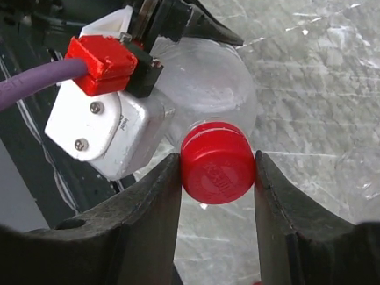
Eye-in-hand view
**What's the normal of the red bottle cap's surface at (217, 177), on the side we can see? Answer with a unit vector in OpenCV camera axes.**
(0.02, 0.58, -0.82)

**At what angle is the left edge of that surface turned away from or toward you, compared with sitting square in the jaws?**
7 degrees toward

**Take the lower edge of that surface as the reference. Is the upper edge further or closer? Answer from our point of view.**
closer

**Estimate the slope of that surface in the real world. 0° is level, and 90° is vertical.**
21 degrees

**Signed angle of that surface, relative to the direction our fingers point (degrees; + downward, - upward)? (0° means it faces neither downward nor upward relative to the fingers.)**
-19

